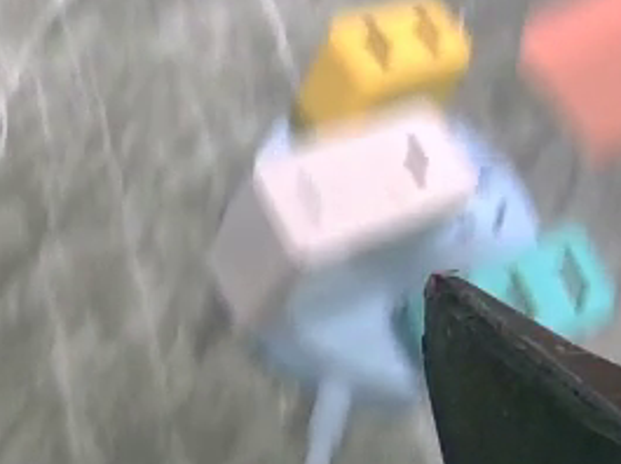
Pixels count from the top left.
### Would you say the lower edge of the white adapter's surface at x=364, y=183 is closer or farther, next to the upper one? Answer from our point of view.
Closer.

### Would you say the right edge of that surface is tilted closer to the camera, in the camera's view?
No.

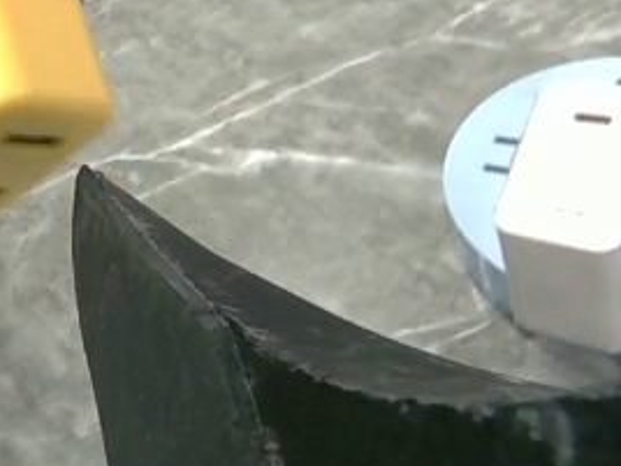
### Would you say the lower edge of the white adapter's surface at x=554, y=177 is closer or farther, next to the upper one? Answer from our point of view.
Closer.

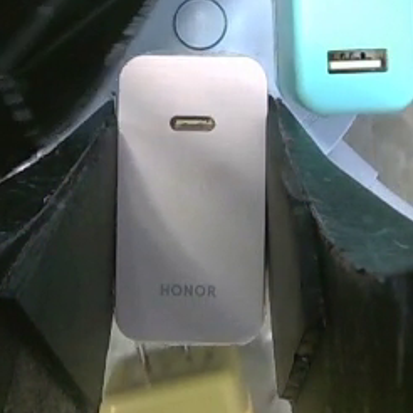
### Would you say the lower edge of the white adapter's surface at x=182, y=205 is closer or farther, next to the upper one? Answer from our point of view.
Farther.

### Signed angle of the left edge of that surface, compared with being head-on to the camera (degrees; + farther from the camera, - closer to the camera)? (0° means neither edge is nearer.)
3

